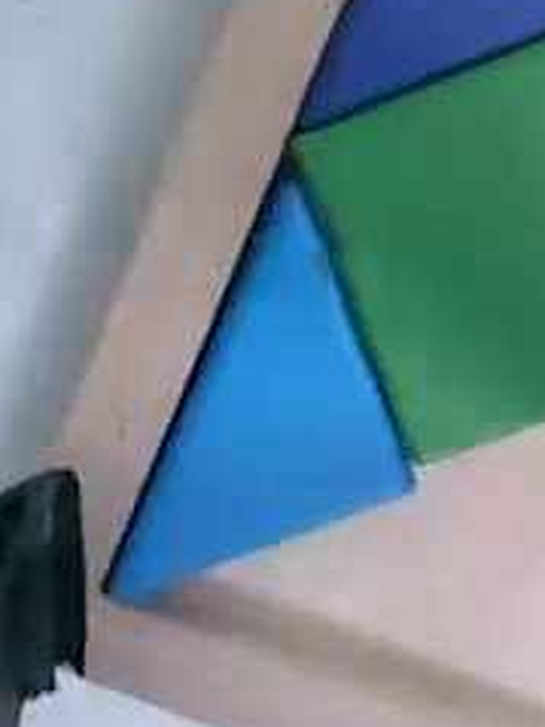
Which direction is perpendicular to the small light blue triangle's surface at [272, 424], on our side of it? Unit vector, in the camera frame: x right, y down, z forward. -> (-0.03, 0.31, -0.95)
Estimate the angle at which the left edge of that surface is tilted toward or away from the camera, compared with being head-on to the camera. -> 2 degrees away
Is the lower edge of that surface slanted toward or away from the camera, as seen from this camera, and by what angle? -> 20 degrees away
